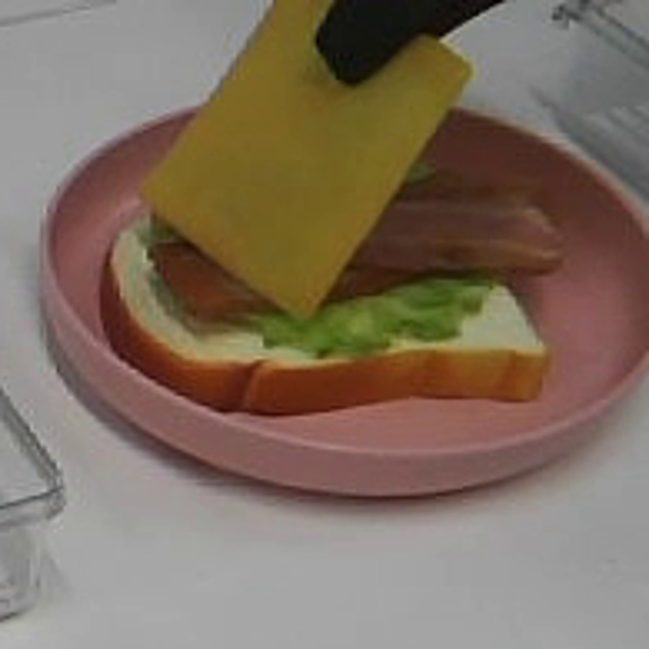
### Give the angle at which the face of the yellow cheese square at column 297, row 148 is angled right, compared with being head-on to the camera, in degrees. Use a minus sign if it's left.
-25

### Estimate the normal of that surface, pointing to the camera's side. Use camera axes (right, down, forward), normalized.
[-0.41, 0.13, -0.90]

